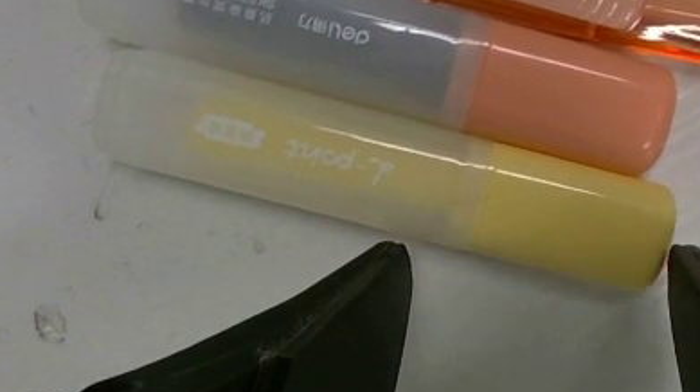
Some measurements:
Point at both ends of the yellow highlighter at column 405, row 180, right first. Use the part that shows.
column 669, row 247 and column 96, row 101

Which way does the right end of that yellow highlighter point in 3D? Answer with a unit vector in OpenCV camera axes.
(0.95, 0.25, -0.19)

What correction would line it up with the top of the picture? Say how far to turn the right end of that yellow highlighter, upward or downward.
Turn it 14 degrees upward.

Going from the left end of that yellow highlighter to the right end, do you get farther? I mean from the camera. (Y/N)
N

